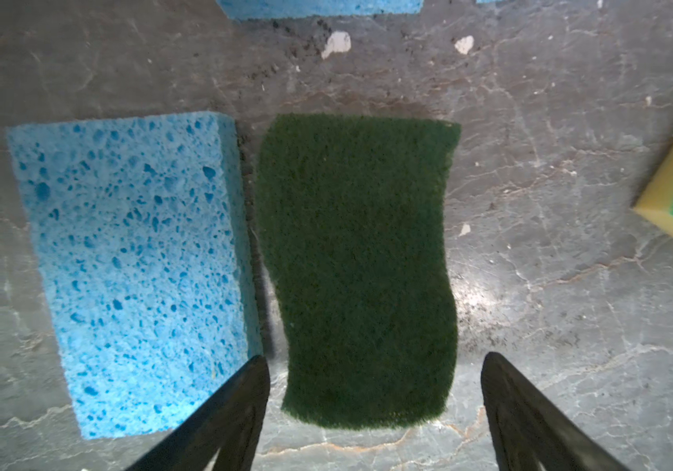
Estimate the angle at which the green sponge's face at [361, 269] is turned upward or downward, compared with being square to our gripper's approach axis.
19° upward
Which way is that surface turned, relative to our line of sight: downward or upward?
downward
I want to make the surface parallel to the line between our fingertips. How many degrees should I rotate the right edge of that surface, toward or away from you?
0°
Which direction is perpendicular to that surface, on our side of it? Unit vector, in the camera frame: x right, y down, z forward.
(-0.13, 0.18, -0.98)
